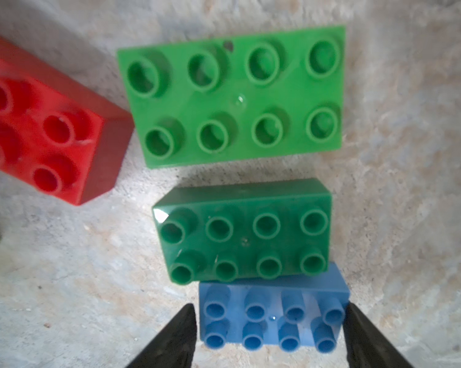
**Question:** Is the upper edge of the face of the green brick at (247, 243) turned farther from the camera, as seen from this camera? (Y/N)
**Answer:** N

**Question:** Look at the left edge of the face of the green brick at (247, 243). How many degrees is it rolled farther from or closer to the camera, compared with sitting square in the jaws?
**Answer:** Closer by 2°.

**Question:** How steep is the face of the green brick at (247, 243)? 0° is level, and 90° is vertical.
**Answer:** 4°.

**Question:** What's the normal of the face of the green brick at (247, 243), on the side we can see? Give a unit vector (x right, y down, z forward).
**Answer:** [-0.15, 0.23, -0.96]

